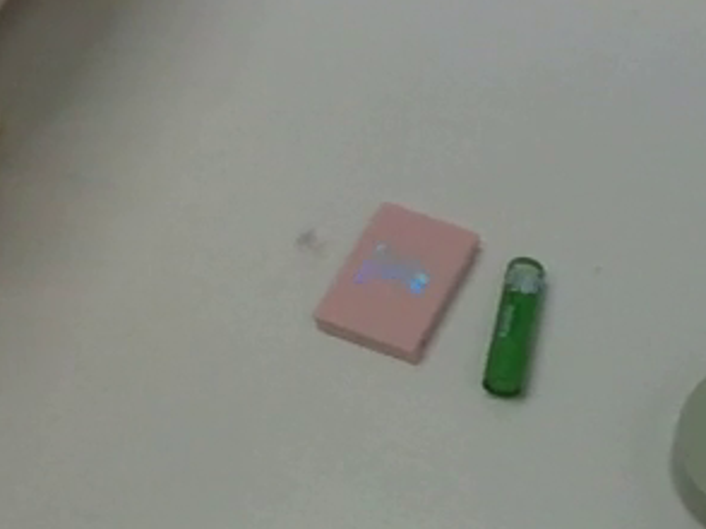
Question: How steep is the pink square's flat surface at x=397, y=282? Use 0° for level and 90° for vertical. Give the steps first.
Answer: Normal (right, down, forward): x=-0.14, y=-0.60, z=-0.79
Up: x=-0.15, y=-0.60, z=-0.78
Result: 1°

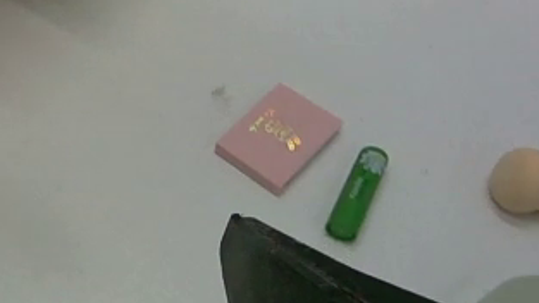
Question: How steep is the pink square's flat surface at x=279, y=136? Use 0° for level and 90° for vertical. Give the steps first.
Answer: Normal (right, down, forward): x=0.19, y=-0.57, z=-0.80
Up: x=0.20, y=-0.57, z=-0.80
Result: 1°

